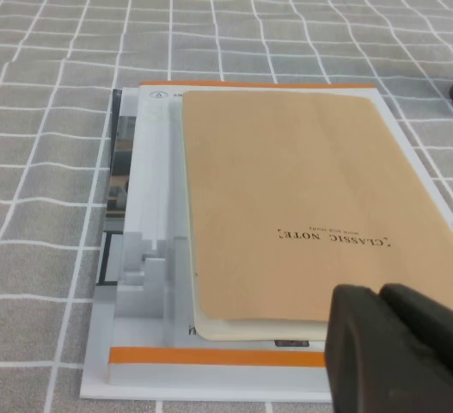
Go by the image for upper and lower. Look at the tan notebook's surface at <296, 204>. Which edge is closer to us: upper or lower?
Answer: the lower edge
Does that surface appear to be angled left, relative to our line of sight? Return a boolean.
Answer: false
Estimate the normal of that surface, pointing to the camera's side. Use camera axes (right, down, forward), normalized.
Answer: (0.10, -0.78, -0.62)
